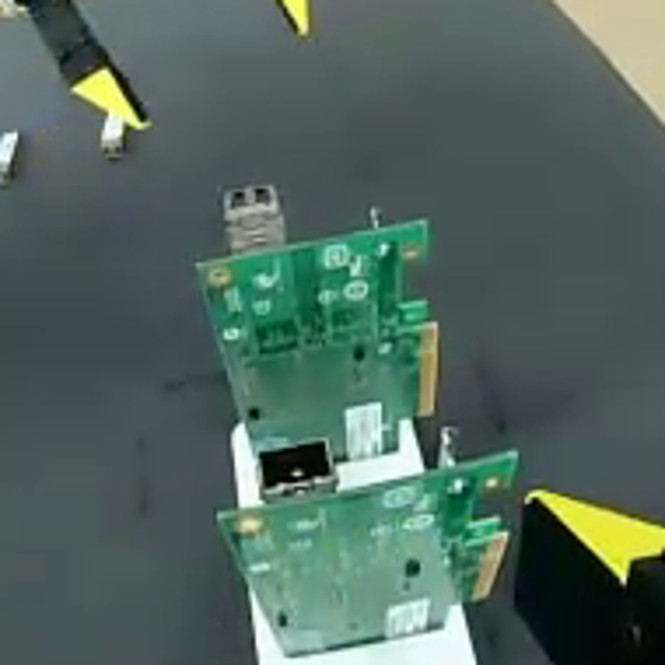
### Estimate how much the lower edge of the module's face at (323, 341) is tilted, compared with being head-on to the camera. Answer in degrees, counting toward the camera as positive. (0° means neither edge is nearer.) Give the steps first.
Normal (right, down, forward): [0.20, 0.73, -0.65]
Result: -49

